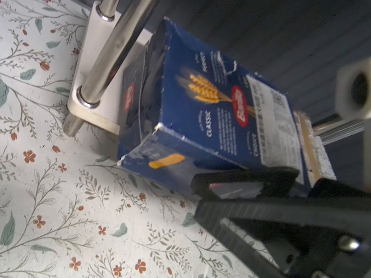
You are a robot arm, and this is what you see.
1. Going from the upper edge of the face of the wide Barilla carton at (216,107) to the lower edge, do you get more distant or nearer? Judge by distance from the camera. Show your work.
Normal (right, down, forward): [0.68, -0.44, -0.58]
Result: Nearer.
